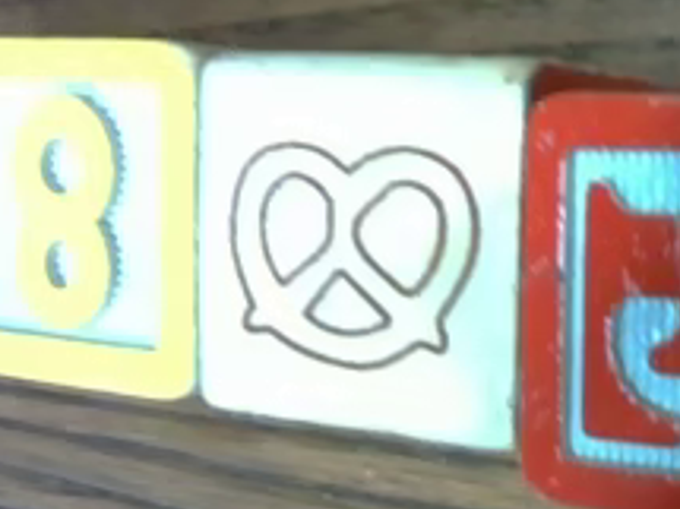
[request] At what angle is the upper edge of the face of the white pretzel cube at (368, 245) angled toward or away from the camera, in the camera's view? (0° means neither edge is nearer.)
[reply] Toward by 4°
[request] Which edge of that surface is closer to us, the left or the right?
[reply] Right
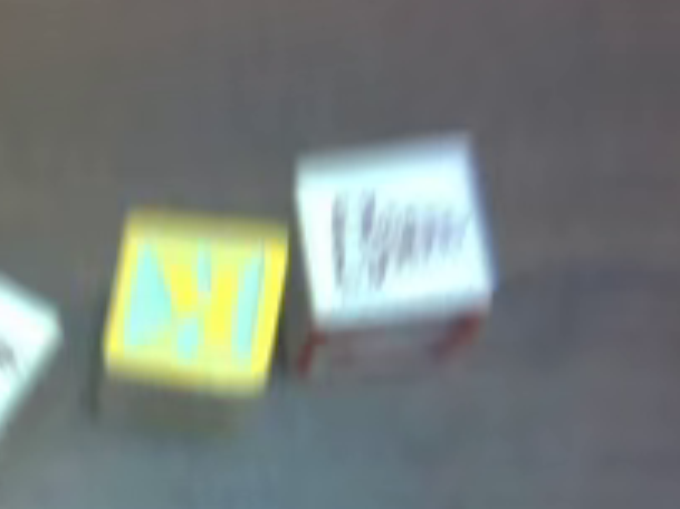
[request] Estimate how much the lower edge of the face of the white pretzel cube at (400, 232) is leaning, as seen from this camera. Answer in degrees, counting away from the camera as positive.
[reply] -26
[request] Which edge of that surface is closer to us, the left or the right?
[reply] Left
